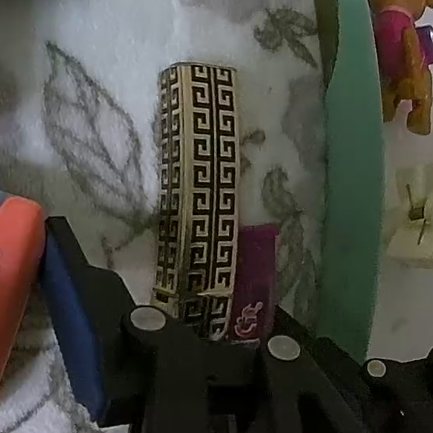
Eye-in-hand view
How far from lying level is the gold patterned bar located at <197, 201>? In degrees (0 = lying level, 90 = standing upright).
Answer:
1 degree
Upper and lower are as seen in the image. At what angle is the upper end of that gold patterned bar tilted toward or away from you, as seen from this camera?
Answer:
2 degrees away
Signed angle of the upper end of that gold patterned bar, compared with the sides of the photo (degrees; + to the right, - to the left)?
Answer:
2
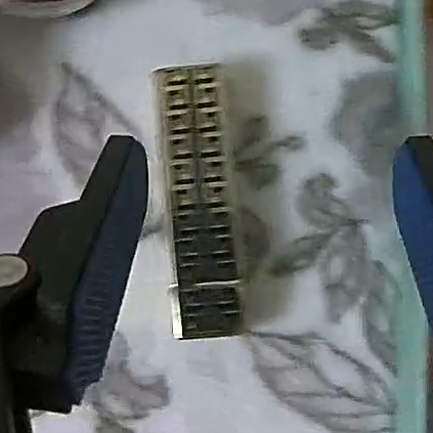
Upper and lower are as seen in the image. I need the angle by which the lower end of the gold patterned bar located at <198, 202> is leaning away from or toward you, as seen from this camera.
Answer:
5 degrees toward
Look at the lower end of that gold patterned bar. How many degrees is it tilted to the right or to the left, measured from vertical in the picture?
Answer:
6 degrees right
